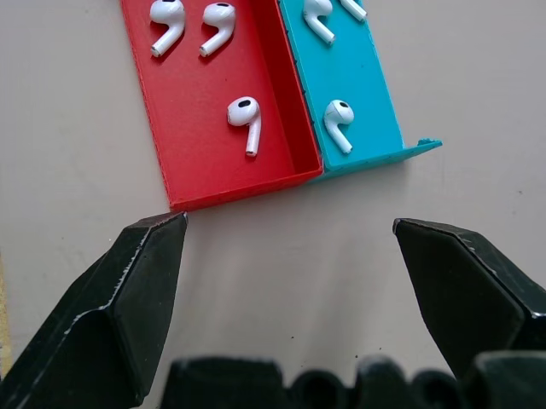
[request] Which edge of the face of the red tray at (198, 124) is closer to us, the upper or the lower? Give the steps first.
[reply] Normal (right, down, forward): (0.26, -0.15, -0.95)
Result: Lower.
